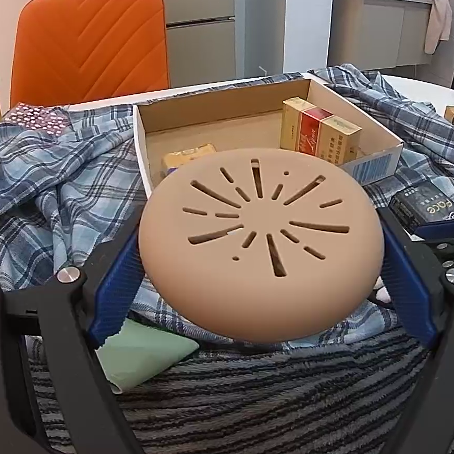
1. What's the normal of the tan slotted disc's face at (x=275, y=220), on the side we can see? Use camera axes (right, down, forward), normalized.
[-0.03, -0.69, -0.72]
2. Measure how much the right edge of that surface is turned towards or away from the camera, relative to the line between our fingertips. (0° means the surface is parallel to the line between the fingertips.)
1 degree away from the camera
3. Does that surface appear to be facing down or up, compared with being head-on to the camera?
up
